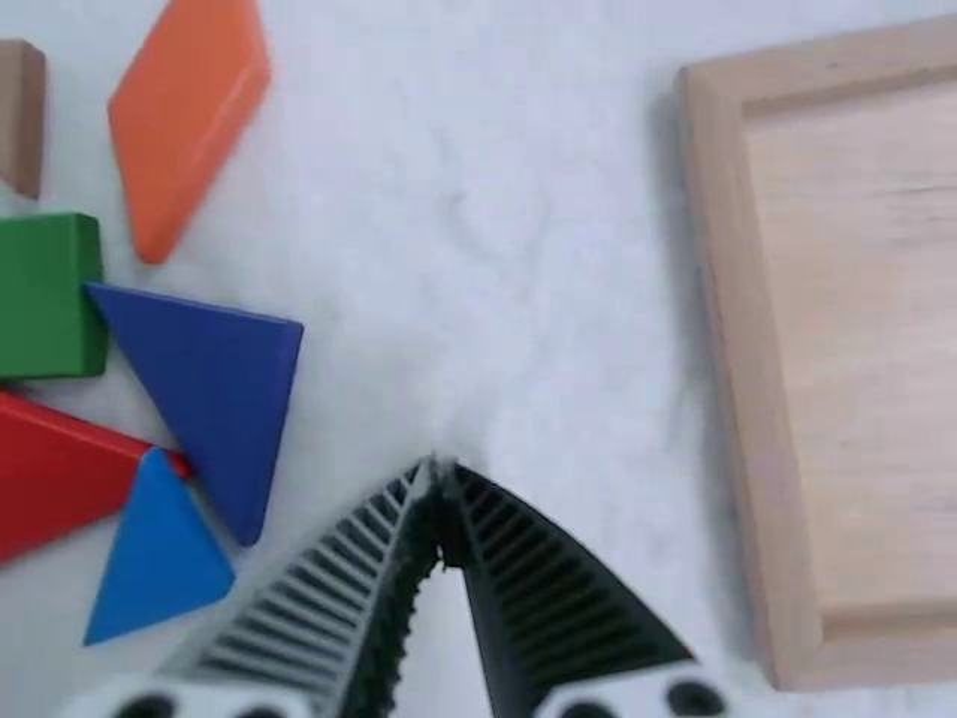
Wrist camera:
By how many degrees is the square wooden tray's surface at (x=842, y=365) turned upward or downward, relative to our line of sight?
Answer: Up by 2 deg.
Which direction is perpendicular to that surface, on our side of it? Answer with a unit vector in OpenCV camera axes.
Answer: [-0.10, -0.05, -0.99]
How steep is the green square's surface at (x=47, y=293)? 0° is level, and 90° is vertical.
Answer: 1 deg.
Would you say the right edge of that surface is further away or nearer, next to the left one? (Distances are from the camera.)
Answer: Nearer.
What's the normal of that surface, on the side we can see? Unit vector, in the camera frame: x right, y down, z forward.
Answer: [-0.13, -0.04, -0.99]
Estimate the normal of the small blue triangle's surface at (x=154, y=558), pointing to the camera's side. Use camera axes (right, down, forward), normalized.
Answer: [-0.07, 0.07, -1.00]
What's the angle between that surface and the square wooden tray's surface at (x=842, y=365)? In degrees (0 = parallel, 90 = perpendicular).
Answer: 7 deg.
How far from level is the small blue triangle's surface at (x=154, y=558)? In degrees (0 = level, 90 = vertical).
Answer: 7 deg.
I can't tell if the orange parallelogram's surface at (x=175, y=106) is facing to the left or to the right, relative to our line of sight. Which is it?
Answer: Left.
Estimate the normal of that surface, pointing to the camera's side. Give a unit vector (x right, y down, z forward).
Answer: [-0.14, -0.05, -0.99]
